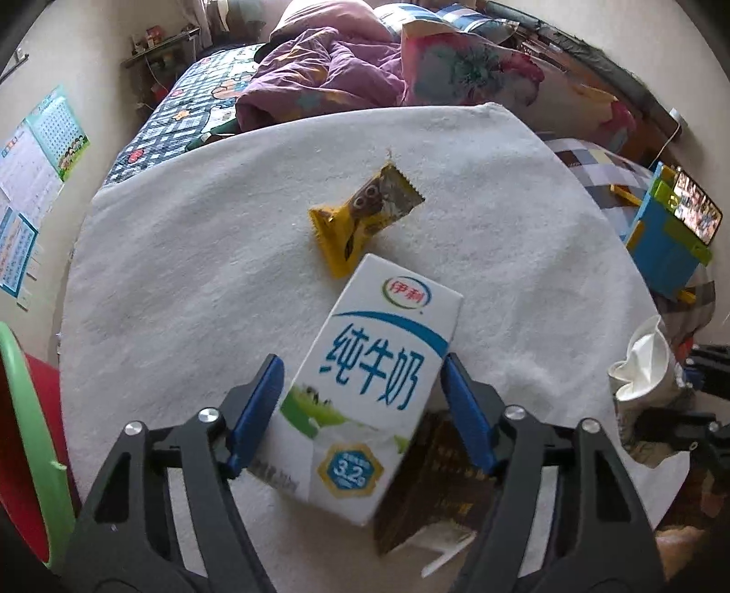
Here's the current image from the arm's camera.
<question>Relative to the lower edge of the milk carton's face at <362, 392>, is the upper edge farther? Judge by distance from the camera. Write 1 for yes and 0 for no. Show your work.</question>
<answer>Normal (right, down, forward): [0.09, -0.48, -0.87]
Result: 1</answer>
